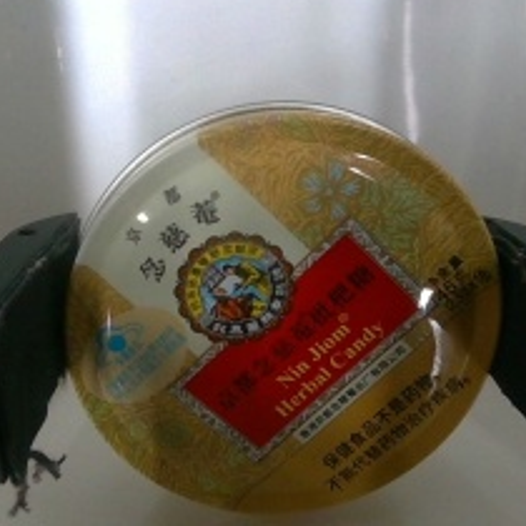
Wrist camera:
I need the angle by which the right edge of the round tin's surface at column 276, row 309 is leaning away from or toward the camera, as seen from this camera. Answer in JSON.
{"direction": "away", "degrees": 8}
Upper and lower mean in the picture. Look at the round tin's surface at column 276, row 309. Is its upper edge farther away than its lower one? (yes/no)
No.
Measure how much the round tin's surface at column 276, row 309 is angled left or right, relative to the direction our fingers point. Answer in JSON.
{"direction": "right", "degrees": 1}
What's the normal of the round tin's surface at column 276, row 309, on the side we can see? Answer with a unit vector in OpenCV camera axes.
x=0.10, y=0.29, z=-0.95
